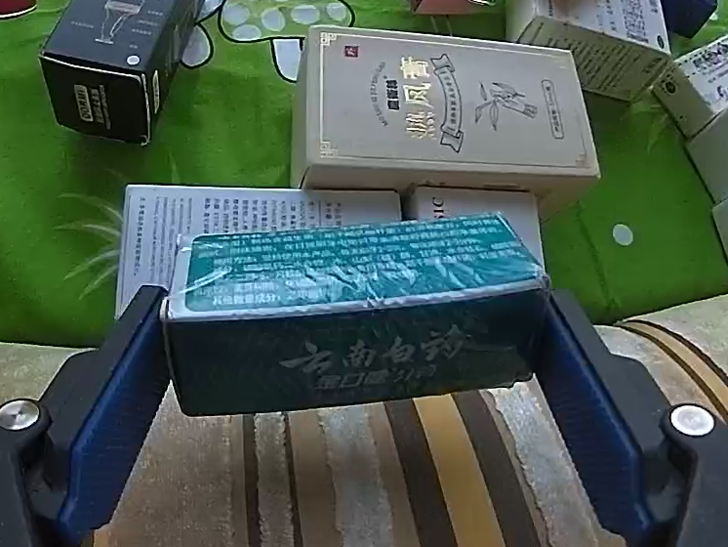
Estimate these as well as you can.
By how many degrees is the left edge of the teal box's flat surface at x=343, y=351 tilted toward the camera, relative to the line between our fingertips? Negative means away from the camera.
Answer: 7
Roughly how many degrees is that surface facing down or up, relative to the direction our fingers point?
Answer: 2 deg down
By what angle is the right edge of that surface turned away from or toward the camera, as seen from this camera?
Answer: 8 deg away from the camera
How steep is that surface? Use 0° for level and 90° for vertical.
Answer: 48 deg
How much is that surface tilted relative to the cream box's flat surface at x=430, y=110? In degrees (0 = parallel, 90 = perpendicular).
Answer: 45 deg
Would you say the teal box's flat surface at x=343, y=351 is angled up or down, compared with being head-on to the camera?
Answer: Down
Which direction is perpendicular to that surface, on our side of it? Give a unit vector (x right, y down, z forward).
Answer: (0.15, 0.50, -0.85)
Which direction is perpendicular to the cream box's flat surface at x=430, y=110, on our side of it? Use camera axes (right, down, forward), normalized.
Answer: (0.18, -0.26, -0.95)
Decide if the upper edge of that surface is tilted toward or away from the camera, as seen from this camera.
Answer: Away from the camera
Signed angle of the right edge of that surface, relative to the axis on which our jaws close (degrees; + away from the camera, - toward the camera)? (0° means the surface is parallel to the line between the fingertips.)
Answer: 8
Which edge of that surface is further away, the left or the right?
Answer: The right edge
